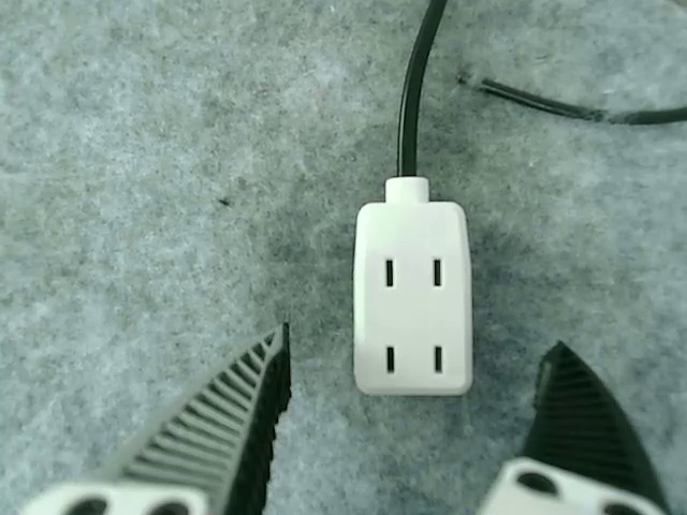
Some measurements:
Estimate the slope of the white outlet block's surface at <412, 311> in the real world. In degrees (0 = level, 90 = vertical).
6 degrees.
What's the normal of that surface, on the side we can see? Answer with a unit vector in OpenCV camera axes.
(-0.10, -0.10, -0.99)
